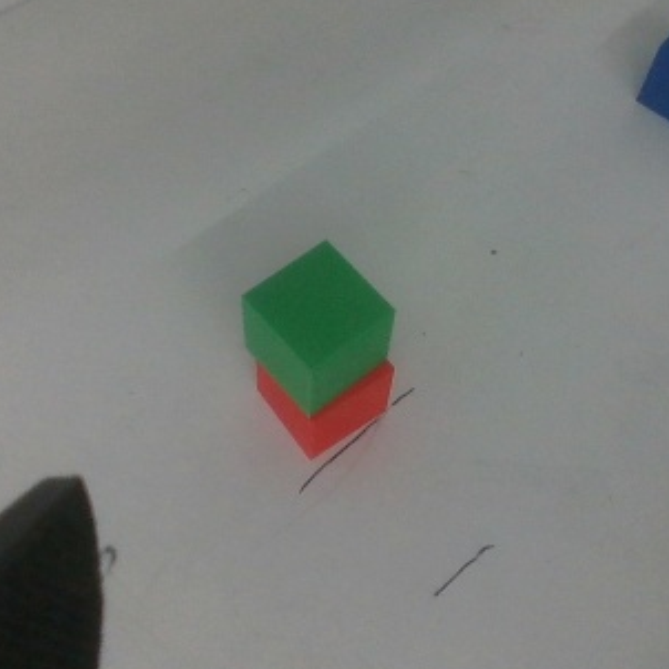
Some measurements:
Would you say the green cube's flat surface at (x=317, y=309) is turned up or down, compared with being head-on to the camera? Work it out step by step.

Normal (right, down, forward): (0.06, -0.34, -0.94)
Result: Up.

